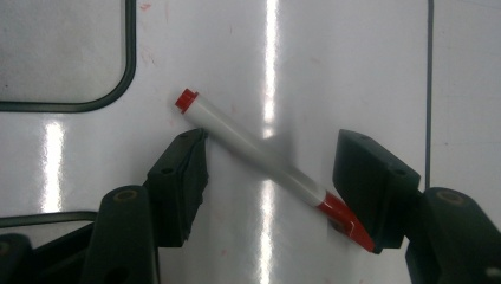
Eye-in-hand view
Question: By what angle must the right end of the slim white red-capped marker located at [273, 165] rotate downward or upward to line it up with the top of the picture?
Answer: turn it 37 degrees up

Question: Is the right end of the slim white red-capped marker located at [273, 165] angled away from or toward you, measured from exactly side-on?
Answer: away

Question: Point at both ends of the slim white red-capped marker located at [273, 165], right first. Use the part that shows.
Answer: [378, 242] and [180, 96]

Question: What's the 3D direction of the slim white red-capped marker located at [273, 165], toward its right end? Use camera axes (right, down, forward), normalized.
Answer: [0.78, 0.58, 0.23]

